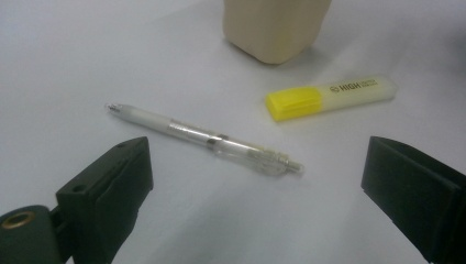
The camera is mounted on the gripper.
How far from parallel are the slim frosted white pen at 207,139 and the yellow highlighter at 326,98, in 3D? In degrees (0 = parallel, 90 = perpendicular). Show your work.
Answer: Ends: right 302,172; left 106,104
Axis, left to right (right, down, forward): (0.94, 0.32, -0.12)
Other ends: right 396,83; left 267,109
Other axis, left to right: (0.95, -0.21, 0.22)
Result: 37°
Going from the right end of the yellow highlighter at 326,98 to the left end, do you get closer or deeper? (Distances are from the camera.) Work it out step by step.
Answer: Ends: left 267,109; right 396,83
Axis, right to left (right, down, forward): (-0.95, 0.21, -0.22)
Result: Closer
